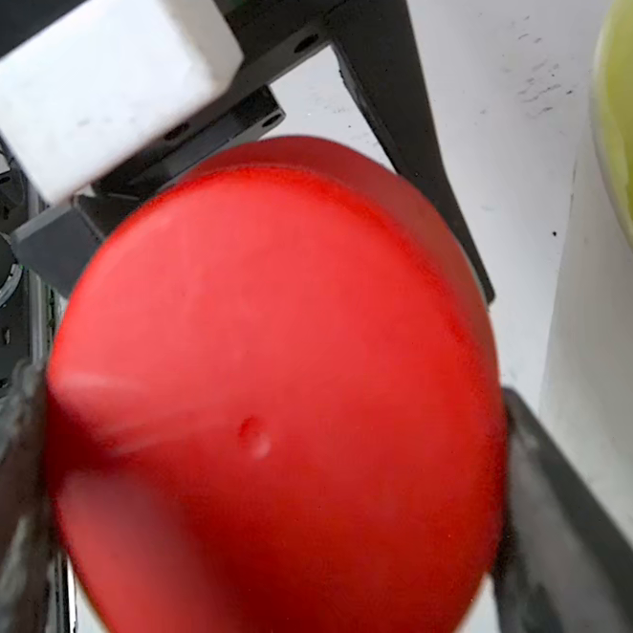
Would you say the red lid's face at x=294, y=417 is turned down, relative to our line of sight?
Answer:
Yes
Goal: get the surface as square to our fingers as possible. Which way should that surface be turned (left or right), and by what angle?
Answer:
Turn it right by 7 deg
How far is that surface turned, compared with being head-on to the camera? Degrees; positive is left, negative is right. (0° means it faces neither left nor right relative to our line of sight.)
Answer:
6
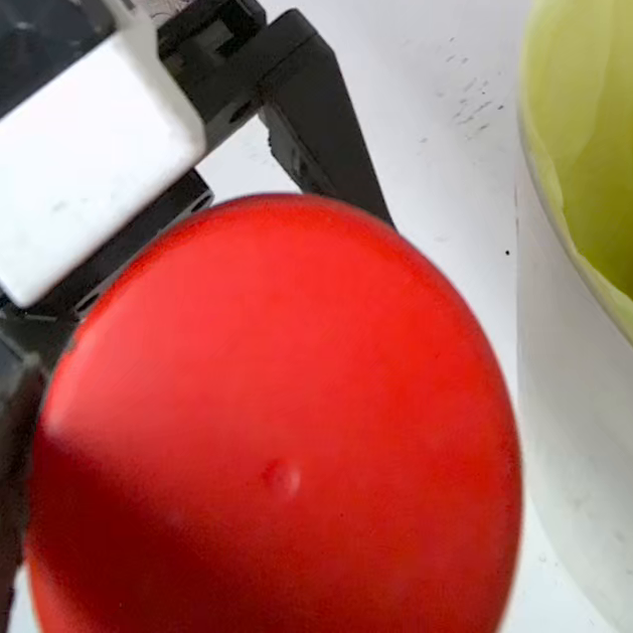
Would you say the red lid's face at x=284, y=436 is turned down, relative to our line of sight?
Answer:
Yes
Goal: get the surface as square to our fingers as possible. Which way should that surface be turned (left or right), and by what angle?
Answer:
Turn it left by 4 deg
